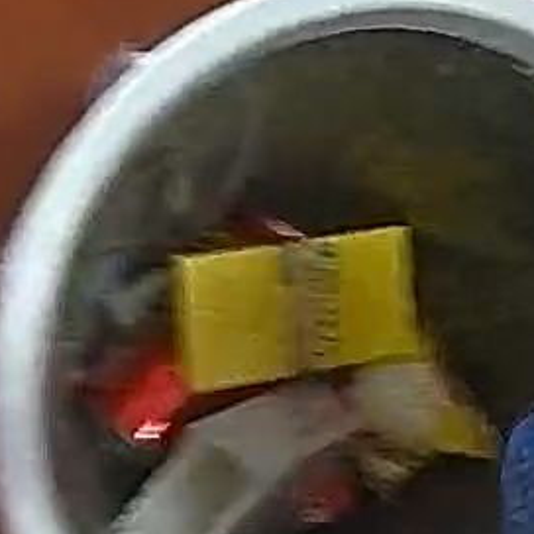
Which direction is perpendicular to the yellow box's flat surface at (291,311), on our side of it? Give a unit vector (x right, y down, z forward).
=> x=0.41, y=0.13, z=-0.90
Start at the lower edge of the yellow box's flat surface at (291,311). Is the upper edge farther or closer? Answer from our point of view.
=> closer
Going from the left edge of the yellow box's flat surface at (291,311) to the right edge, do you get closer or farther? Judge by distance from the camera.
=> farther
